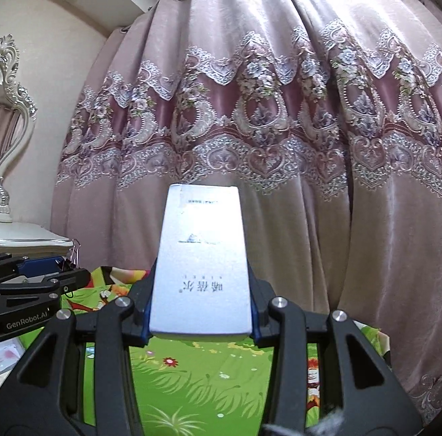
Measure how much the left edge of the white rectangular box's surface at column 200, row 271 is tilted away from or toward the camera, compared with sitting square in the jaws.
away by 1 deg

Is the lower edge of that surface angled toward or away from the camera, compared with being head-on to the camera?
toward

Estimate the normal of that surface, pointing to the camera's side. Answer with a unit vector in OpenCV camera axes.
(0.07, -0.58, -0.81)

